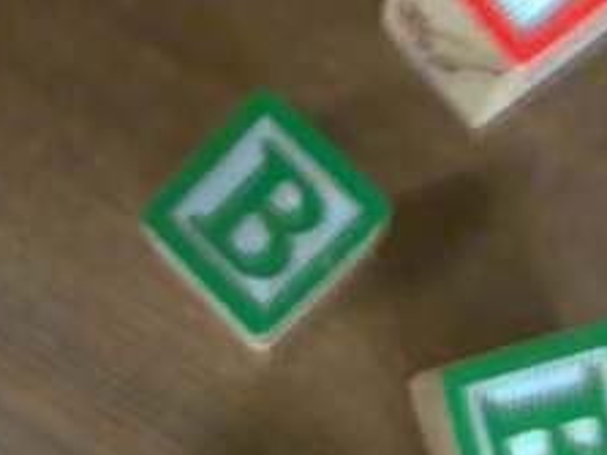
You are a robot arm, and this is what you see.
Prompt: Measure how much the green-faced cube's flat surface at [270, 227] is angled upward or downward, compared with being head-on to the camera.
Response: up by 12 degrees

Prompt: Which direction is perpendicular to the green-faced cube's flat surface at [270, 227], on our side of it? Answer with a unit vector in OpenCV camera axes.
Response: x=0.05, y=-0.21, z=-0.98

